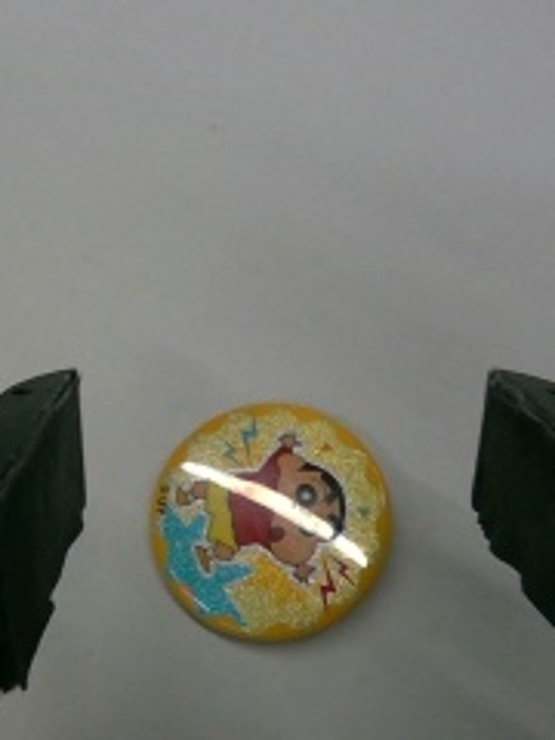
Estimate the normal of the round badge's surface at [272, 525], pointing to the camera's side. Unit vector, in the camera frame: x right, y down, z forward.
x=-0.01, y=-0.45, z=-0.89

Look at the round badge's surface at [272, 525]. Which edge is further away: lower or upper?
upper

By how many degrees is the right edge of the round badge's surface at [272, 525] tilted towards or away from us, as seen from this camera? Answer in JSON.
{"direction": "towards", "degrees": 1}

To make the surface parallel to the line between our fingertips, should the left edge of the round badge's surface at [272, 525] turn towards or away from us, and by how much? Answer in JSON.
{"turn": "towards", "degrees": 5}

